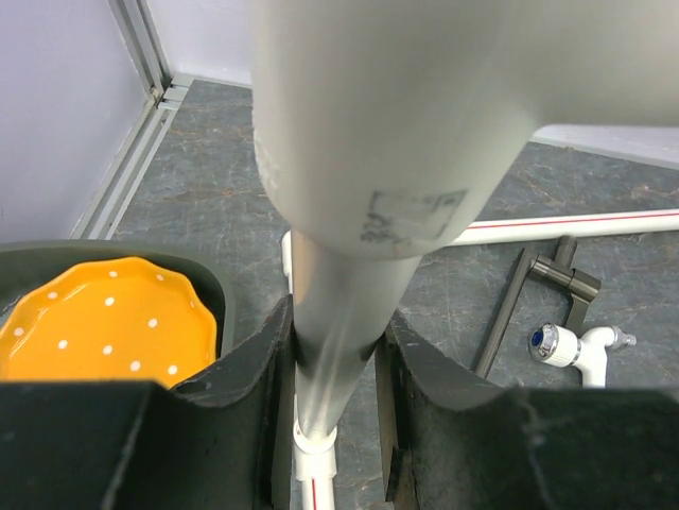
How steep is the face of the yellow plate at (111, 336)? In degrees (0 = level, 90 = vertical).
7 deg
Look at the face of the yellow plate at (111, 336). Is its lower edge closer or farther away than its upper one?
closer
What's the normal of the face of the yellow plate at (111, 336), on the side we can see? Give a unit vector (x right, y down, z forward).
x=0.00, y=-0.38, z=-0.92
